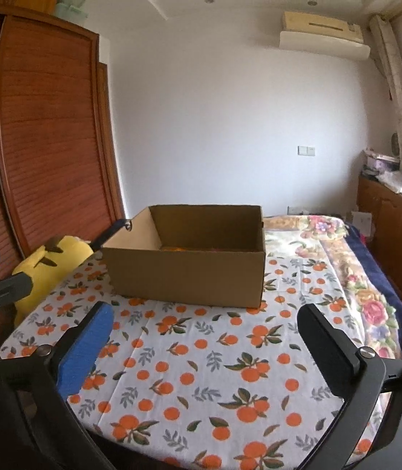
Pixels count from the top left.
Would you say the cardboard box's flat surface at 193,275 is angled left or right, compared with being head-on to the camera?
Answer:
Left
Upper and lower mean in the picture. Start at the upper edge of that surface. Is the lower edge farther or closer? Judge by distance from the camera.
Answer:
Farther
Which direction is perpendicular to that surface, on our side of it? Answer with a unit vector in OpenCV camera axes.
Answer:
x=-0.20, y=0.46, z=-0.86
